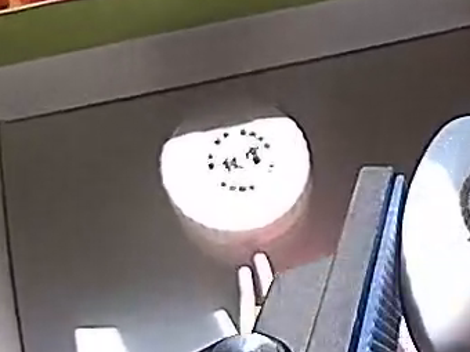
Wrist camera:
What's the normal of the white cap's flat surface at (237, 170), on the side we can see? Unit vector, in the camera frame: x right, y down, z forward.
x=-0.05, y=-0.35, z=-0.94

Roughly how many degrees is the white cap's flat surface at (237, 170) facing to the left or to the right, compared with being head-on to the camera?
to the left by 3°

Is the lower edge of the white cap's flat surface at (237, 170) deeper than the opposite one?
no

